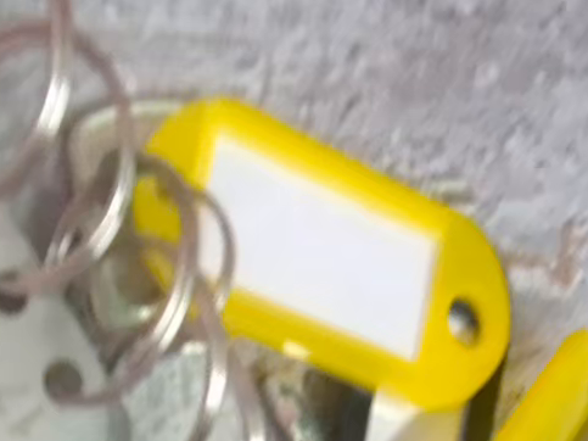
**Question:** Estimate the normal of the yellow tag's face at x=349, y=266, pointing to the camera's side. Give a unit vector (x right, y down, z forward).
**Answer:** x=0.43, y=-0.31, z=-0.85

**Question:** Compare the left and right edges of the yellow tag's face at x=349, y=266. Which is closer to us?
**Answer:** left

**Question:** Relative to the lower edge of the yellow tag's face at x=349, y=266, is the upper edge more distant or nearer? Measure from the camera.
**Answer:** more distant

